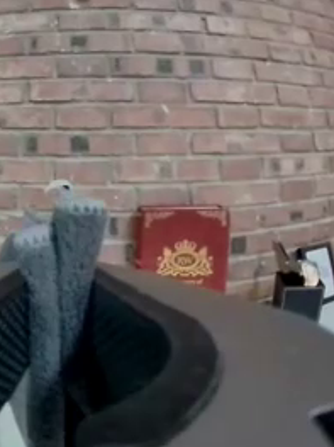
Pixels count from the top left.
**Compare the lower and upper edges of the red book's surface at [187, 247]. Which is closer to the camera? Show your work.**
Normal (right, down, forward): x=0.10, y=0.21, z=-0.97
Result: The upper edge.

